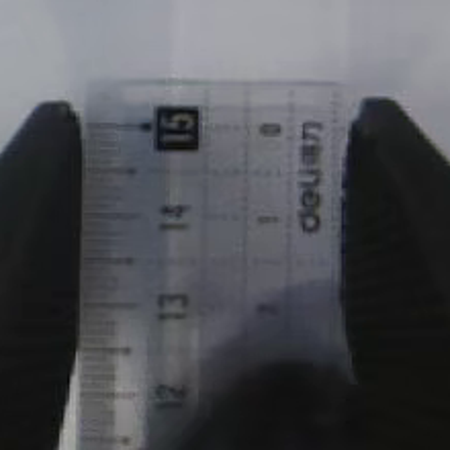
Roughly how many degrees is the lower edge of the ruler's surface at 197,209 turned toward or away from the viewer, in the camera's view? 10 degrees away from the viewer
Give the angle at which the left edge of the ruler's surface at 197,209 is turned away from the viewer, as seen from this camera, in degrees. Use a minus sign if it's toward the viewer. -4
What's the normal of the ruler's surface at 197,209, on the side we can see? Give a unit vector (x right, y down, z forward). (0.09, 0.20, -0.98)
